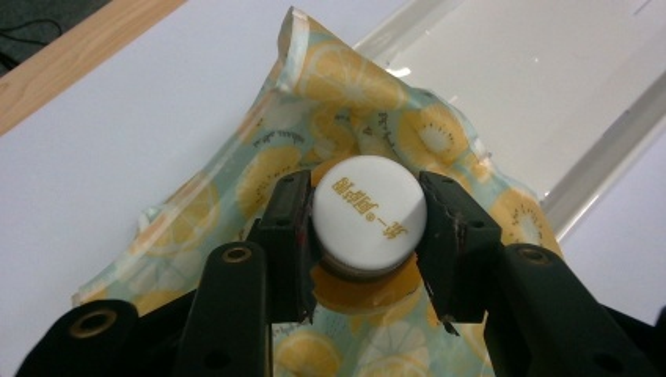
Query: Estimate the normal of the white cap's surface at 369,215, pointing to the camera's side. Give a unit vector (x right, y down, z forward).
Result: [0.00, -0.28, -0.96]
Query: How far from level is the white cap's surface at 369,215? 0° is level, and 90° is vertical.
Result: 4 deg.
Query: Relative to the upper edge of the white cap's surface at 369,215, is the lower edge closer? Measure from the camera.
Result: Yes.
